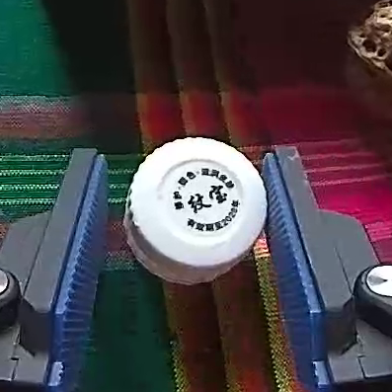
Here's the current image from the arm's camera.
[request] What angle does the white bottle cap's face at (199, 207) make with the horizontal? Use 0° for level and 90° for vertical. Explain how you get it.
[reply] Normal (right, down, forward): x=0.14, y=-0.24, z=-0.96
Up: x=0.21, y=-0.31, z=-0.93
Result: 6°.
